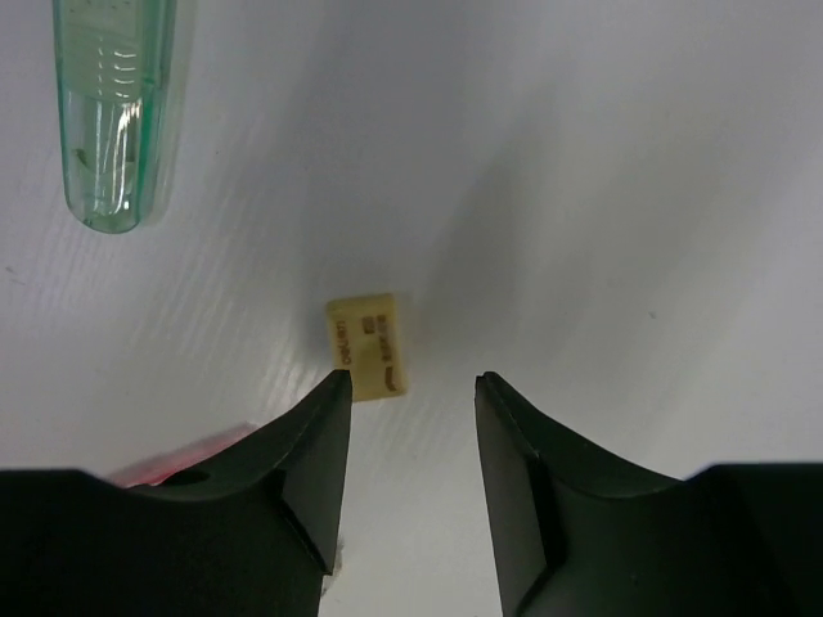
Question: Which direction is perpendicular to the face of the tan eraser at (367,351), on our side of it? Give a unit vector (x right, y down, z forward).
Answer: (0.12, 0.23, -0.97)

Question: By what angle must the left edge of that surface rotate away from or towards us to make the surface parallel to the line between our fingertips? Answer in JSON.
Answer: {"turn": "away", "degrees": 7}

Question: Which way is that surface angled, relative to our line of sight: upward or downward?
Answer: down

